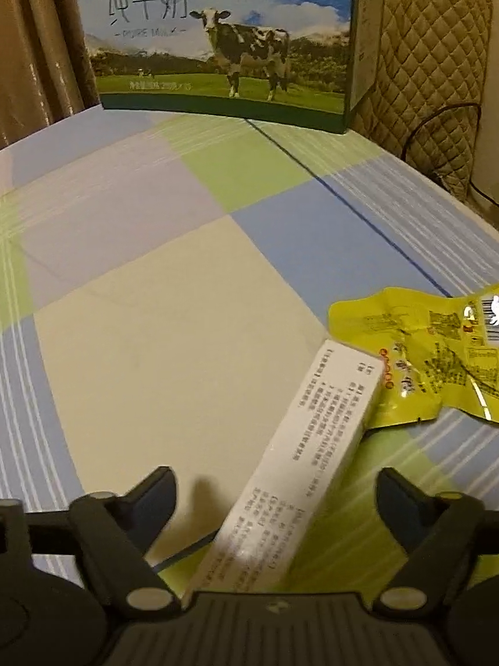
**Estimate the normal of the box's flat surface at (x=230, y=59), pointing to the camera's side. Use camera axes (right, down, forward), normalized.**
[-0.40, 0.75, -0.52]

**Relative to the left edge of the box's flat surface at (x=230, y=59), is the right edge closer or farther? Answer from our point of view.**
Closer

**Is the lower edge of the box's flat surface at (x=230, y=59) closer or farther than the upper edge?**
Farther

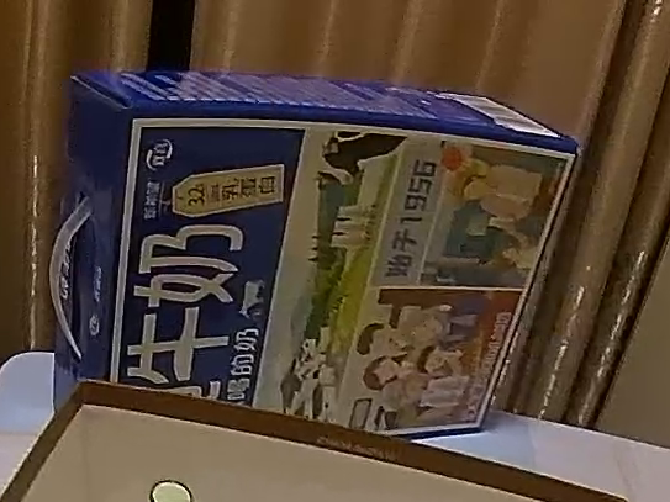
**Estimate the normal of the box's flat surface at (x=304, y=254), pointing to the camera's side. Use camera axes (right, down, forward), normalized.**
[0.48, 0.39, -0.79]

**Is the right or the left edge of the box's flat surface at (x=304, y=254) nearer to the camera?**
Left

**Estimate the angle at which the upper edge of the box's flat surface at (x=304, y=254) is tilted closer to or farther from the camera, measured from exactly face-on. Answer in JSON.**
{"direction": "closer", "degrees": 26}

